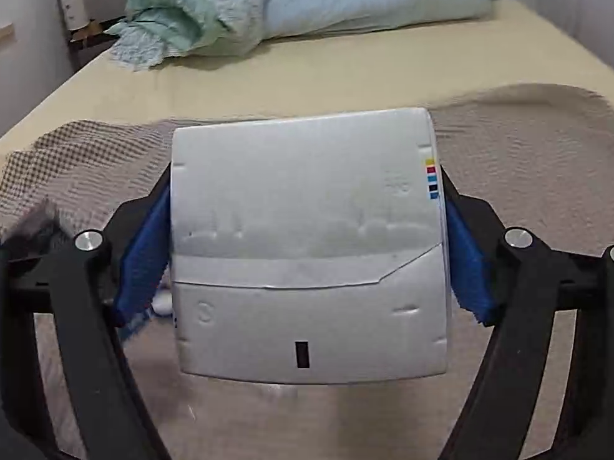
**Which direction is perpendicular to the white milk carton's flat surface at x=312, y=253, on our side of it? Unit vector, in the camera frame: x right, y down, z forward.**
x=-0.12, y=-0.07, z=-0.99

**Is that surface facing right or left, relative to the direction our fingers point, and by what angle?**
10 degrees left

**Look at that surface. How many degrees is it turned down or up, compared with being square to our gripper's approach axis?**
44 degrees up

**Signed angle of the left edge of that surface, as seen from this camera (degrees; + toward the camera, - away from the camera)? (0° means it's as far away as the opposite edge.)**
-6

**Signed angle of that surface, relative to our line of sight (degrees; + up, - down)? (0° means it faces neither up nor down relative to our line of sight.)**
1

